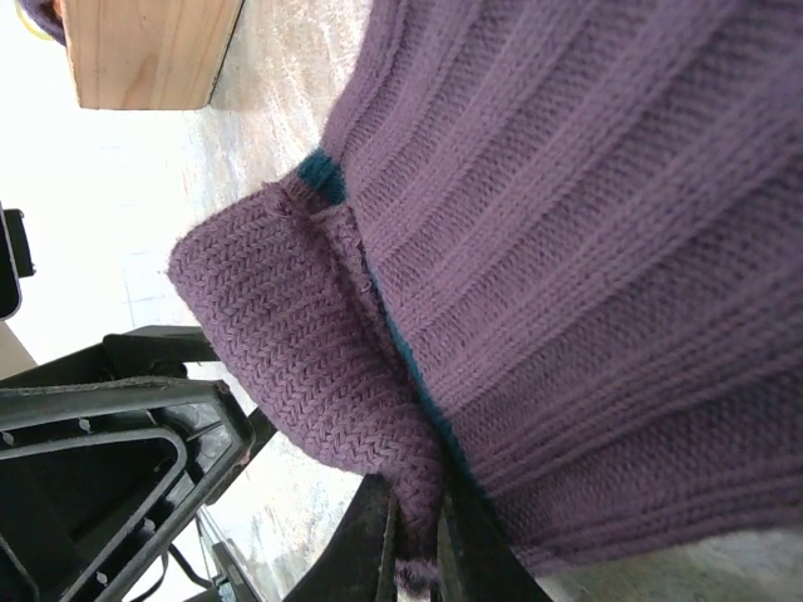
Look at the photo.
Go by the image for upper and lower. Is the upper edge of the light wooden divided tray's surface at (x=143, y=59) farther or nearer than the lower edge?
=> Nearer.
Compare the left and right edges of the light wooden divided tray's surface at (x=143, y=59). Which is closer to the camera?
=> The left edge.
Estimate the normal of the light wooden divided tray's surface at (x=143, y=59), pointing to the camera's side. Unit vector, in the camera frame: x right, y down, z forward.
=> (0.23, 0.97, -0.01)
